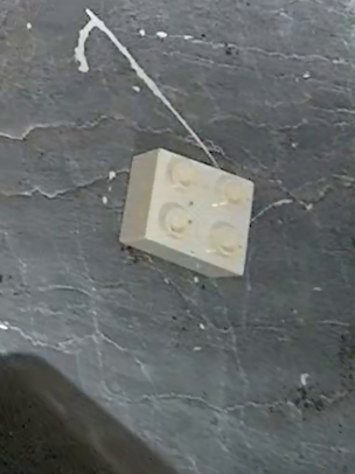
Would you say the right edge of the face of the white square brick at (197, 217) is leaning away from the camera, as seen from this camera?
yes

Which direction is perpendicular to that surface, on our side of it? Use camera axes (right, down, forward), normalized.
(0.46, -0.10, -0.88)

